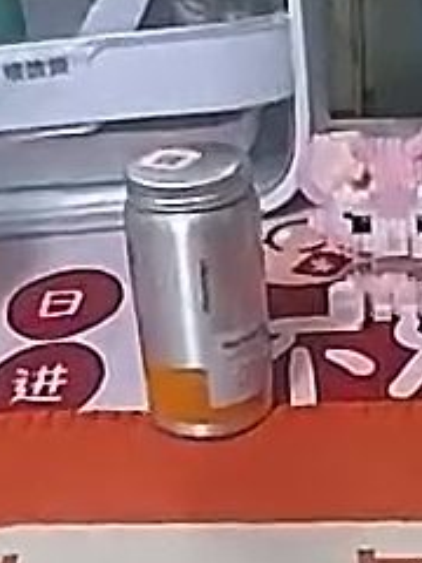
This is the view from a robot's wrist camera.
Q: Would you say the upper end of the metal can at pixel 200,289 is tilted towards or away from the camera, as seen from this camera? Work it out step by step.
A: Ends: upper 187,142; lower 214,437
Axis, lower to upper (right, down, forward): [-0.08, -0.92, -0.38]
Result: towards the camera
